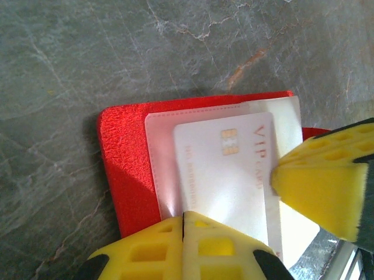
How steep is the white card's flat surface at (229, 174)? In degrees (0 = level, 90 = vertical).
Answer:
10 degrees.
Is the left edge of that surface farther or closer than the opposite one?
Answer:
Closer.
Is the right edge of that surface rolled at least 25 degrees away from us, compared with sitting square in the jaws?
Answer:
Yes.
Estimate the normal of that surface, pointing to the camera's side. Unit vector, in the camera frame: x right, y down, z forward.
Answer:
(0.54, -0.01, -0.84)
